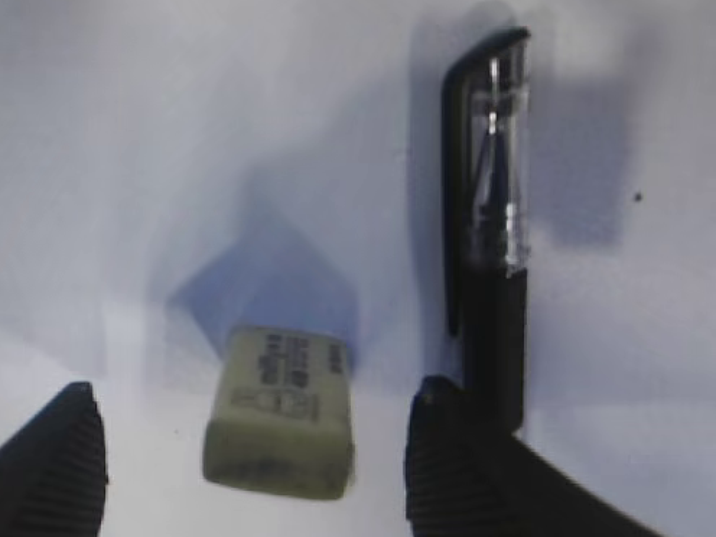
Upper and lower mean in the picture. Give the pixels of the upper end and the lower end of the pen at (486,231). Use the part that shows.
(478,32) and (494,429)
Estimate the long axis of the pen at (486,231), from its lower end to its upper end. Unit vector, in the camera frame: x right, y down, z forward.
[-0.09, -0.94, -0.34]
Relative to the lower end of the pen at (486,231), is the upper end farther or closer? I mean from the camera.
closer
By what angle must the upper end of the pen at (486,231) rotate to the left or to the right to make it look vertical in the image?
turn it to the right by 2 deg
